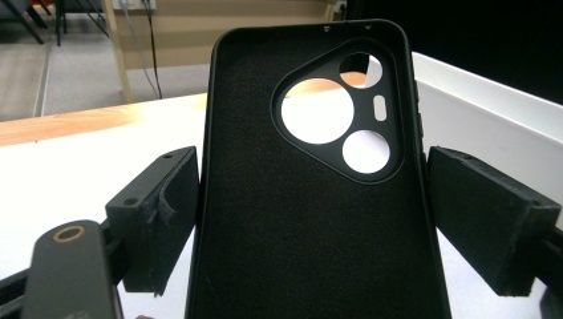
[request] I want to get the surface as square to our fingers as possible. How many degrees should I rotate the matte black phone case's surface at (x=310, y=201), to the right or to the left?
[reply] turn it 5° right
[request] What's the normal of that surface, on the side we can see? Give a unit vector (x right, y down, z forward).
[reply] (-0.07, -0.26, -0.96)
